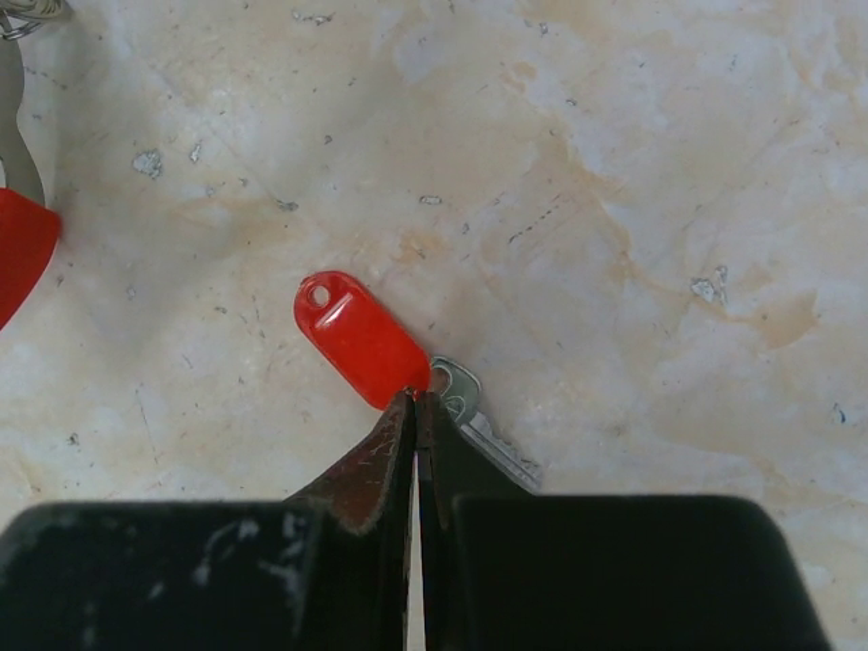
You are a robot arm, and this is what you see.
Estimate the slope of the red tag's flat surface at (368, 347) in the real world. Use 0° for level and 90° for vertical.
3°
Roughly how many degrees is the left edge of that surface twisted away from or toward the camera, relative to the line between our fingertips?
1° away
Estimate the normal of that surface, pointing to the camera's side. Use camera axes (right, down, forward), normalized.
(-0.01, 0.06, -1.00)
